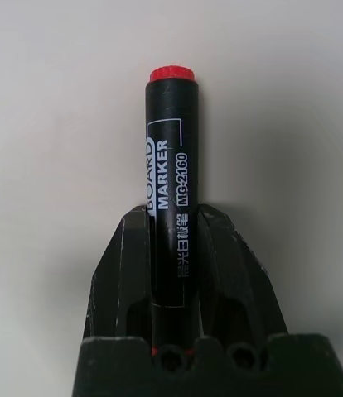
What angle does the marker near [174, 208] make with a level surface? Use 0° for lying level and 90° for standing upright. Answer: 1°
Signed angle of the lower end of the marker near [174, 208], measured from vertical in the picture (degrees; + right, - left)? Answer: 2
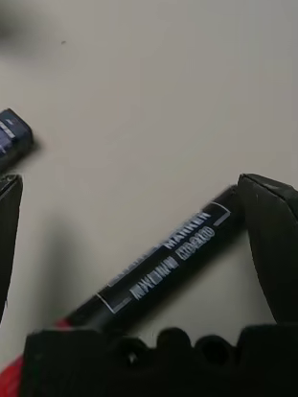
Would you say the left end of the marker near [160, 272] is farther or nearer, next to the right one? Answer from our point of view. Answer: Nearer
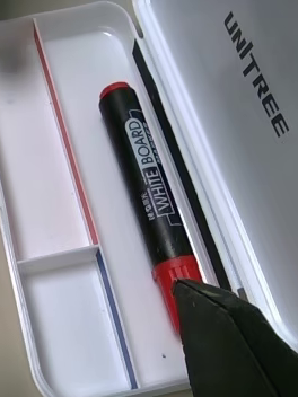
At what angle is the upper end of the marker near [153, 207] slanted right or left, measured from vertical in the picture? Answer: Left by 17°
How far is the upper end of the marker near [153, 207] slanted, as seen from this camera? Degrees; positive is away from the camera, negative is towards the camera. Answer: 23
